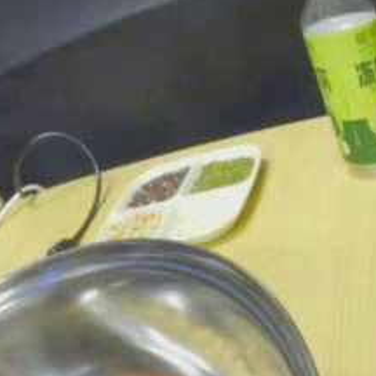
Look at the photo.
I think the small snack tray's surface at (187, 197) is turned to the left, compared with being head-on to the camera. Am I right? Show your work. Normal (right, down, forward): [-0.43, -0.79, -0.44]
Result: yes
